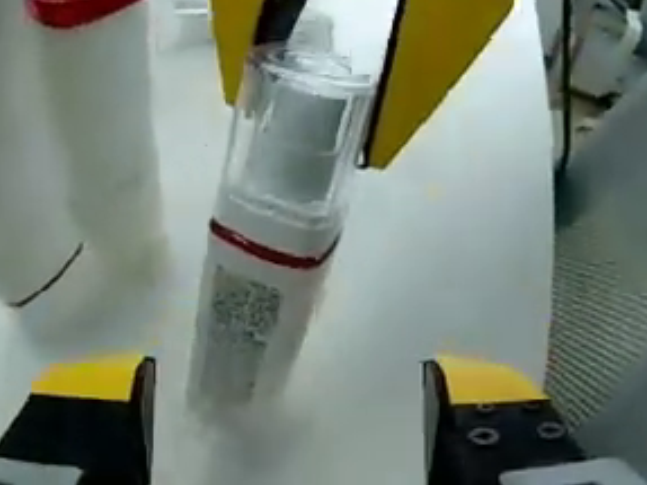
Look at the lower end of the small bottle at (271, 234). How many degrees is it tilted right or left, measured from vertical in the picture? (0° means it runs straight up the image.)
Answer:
left by 12°
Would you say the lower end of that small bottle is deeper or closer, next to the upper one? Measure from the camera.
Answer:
deeper
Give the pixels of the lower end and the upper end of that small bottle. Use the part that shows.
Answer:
(231, 417) and (311, 49)
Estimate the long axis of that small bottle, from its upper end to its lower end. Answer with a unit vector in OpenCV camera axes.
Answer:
x=-0.23, y=0.83, z=0.51
